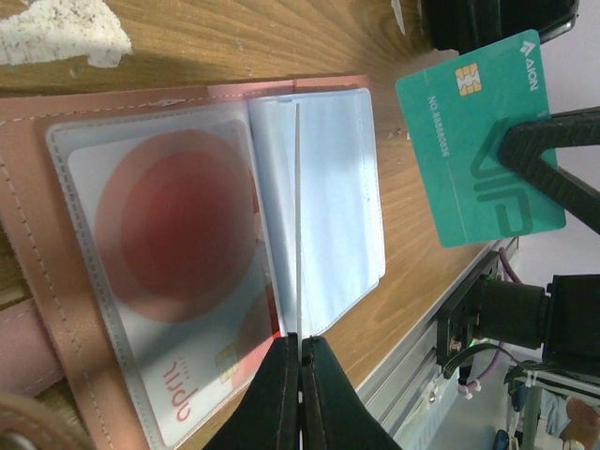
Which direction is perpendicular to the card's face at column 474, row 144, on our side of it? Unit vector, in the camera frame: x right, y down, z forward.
x=-0.33, y=0.45, z=-0.83
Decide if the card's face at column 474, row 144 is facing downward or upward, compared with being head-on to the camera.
down
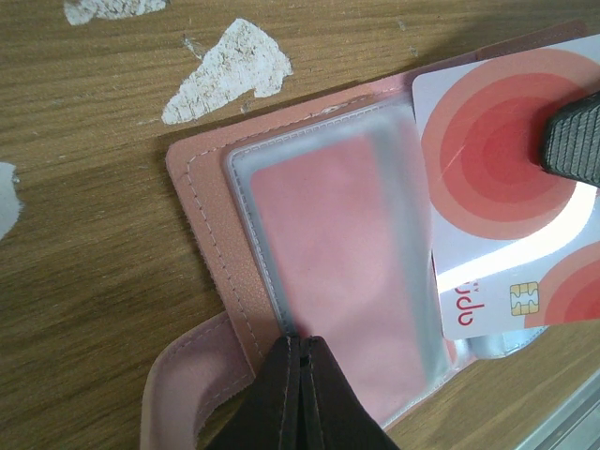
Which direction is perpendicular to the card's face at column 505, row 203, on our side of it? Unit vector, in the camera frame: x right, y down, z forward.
x=-0.06, y=0.27, z=-0.96
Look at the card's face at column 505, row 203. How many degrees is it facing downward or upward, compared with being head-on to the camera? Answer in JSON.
{"direction": "down", "degrees": 14}
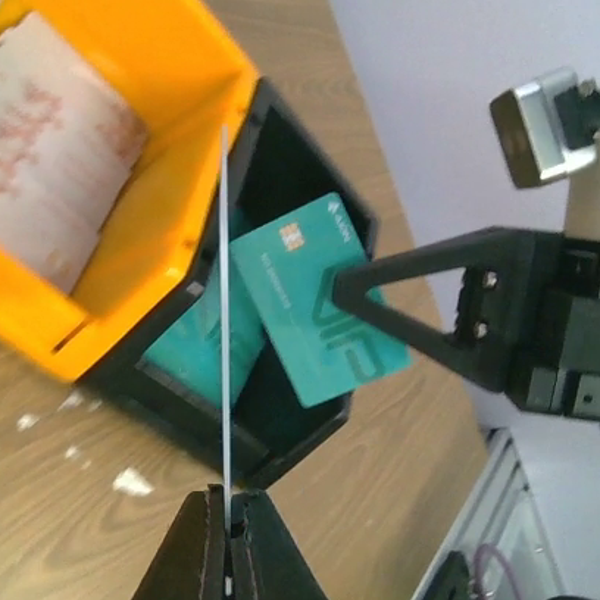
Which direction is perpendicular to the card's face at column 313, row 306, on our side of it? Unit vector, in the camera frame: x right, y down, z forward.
x=-0.05, y=0.15, z=-0.99
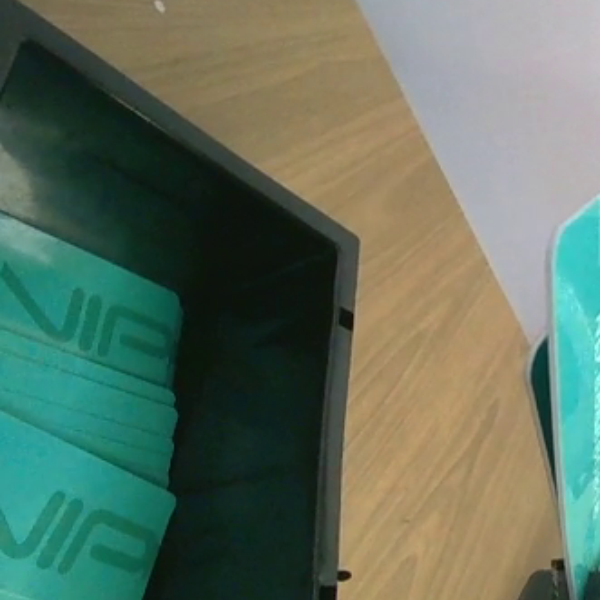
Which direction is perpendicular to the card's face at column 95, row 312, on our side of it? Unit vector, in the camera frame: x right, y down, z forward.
x=0.71, y=-0.27, z=-0.66
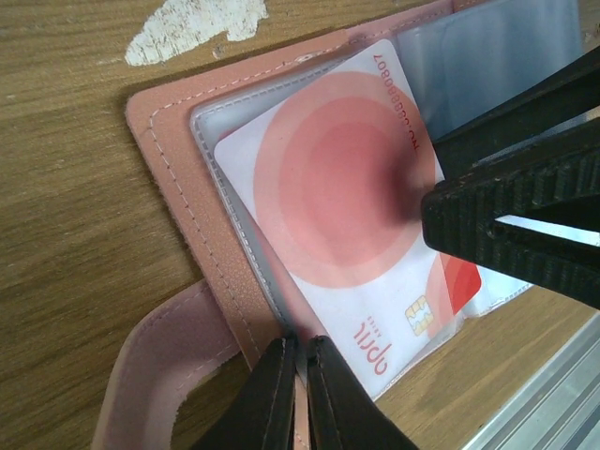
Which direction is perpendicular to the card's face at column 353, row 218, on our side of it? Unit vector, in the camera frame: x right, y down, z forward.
x=0.44, y=0.11, z=-0.89
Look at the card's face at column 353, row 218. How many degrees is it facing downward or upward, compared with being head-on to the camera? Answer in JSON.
{"direction": "down", "degrees": 7}
